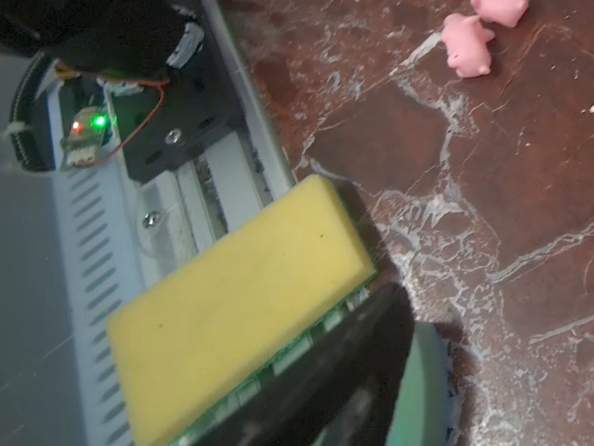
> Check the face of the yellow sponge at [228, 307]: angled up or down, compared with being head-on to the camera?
up
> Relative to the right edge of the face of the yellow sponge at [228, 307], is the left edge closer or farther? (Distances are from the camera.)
farther
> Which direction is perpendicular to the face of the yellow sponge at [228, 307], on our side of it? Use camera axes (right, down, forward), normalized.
x=-0.51, y=-0.26, z=-0.82
